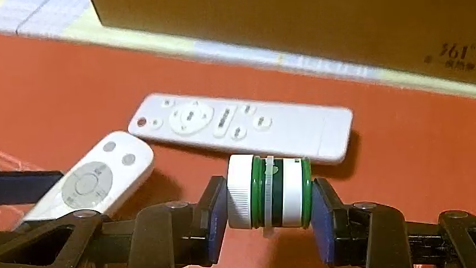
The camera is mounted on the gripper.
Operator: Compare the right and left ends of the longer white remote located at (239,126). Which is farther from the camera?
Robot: the left end
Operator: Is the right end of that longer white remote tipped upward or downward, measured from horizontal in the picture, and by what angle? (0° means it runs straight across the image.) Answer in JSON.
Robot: {"direction": "down", "degrees": 6}
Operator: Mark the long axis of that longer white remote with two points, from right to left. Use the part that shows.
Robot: (350,136) and (129,114)
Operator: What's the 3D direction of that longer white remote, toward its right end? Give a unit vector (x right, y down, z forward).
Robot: [0.92, 0.10, -0.38]
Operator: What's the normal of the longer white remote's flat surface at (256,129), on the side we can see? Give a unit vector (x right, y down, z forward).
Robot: [-0.23, -0.64, -0.74]
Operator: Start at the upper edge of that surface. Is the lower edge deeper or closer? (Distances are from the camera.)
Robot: closer
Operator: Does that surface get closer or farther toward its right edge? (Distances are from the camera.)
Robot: closer
